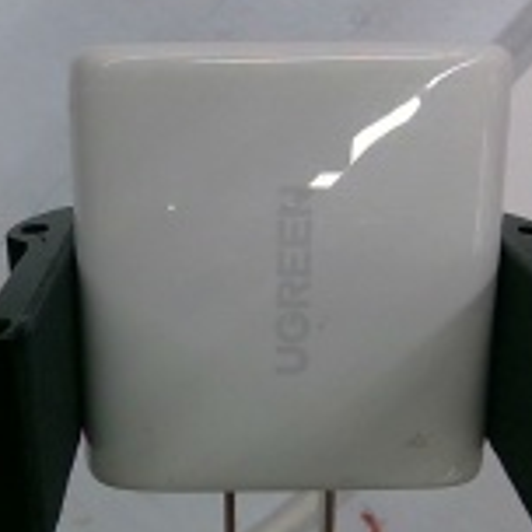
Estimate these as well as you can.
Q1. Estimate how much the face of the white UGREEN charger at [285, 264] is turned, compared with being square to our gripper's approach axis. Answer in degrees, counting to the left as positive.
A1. 0

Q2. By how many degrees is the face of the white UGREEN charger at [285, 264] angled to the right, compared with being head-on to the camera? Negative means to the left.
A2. 5

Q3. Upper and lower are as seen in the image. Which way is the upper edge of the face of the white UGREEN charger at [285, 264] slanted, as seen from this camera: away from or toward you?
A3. Toward

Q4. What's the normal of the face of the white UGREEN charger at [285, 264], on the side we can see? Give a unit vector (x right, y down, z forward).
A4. x=0.07, y=0.25, z=-0.97

